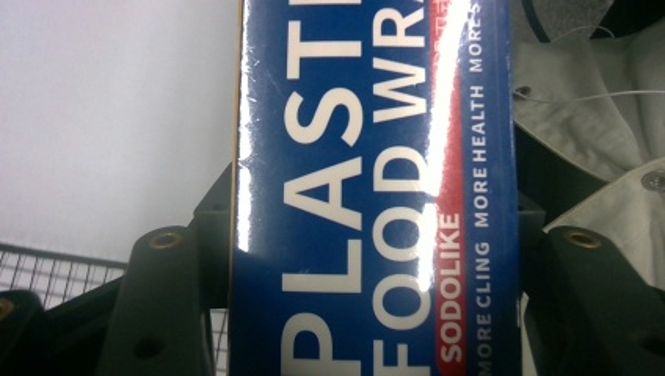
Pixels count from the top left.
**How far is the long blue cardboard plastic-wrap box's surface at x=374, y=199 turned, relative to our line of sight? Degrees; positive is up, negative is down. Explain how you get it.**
Normal (right, down, forward): [-0.05, -0.11, -0.99]
Result: 4

